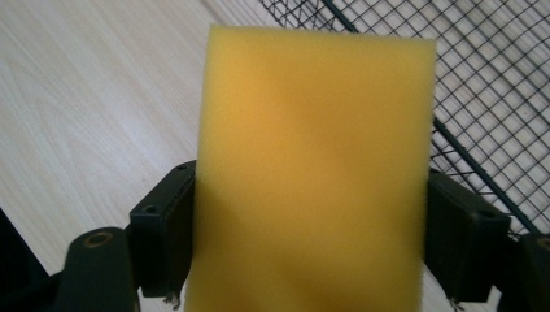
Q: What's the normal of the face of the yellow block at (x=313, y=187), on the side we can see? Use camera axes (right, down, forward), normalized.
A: [0.00, 0.00, -1.00]
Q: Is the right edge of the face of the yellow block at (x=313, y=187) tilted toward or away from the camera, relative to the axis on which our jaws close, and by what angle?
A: toward by 1°
